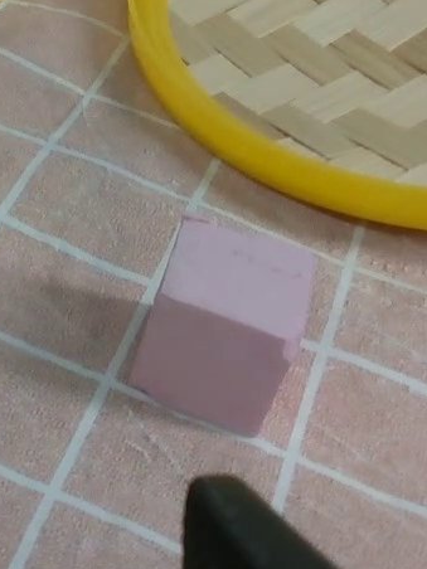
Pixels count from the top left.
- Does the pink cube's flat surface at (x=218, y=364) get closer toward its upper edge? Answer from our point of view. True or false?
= true
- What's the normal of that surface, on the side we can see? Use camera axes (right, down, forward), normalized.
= (-0.21, 0.58, -0.79)
